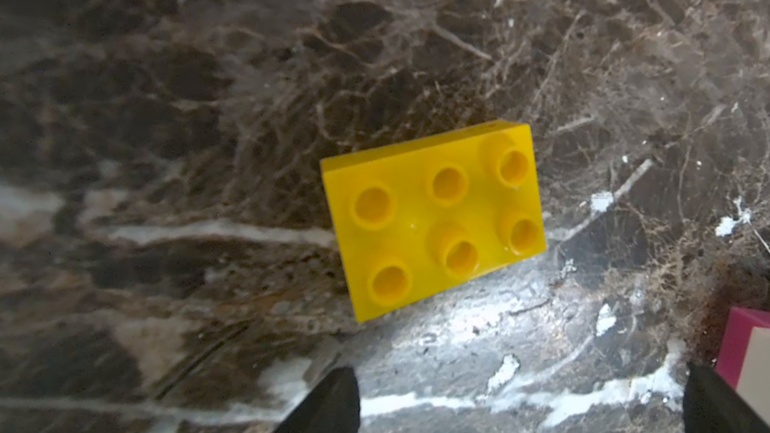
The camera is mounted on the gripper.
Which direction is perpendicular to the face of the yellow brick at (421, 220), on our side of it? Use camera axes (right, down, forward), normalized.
[0.15, 0.26, -0.96]
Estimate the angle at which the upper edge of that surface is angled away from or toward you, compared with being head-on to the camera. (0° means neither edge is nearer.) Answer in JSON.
{"direction": "toward", "degrees": 16}
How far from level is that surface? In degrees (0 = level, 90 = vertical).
1°
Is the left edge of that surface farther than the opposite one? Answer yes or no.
no
